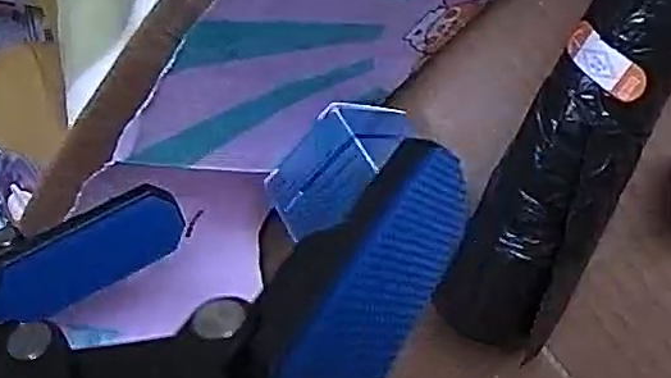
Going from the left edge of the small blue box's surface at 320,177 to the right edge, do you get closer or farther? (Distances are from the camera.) closer
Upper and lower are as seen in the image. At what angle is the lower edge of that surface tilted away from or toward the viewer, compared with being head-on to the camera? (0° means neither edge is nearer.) 5 degrees toward
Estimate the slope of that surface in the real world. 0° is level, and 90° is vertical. 12 degrees
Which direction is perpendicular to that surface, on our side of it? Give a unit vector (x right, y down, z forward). [-0.64, -0.05, -0.77]
